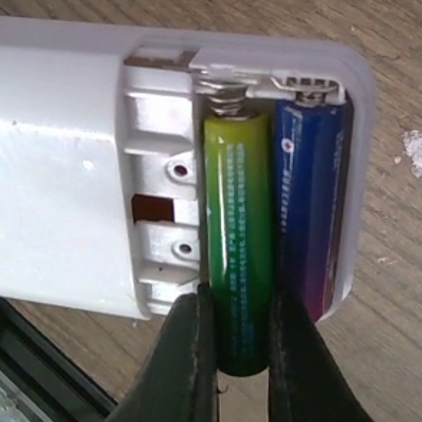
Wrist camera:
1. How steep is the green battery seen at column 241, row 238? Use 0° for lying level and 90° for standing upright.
5 deg.
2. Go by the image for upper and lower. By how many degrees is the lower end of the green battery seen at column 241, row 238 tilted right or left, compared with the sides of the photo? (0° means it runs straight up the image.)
Right by 1 deg.
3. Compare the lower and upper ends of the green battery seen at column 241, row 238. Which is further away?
Lower.
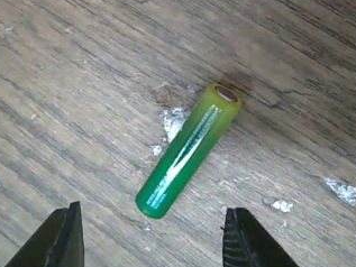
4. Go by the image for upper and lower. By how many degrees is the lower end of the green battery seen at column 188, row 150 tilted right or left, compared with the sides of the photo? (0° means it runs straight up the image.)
Left by 35 deg.
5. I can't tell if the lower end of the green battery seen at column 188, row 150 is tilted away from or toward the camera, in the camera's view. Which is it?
Away.
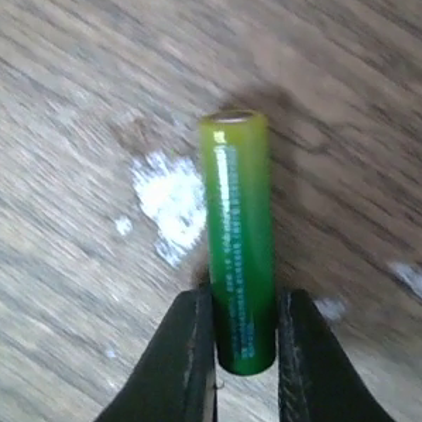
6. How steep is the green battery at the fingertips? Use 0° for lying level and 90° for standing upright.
1 deg.
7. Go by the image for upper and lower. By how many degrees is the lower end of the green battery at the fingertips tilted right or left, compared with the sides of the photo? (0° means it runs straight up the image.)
Right by 3 deg.
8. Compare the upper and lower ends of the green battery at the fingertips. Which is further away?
Lower.
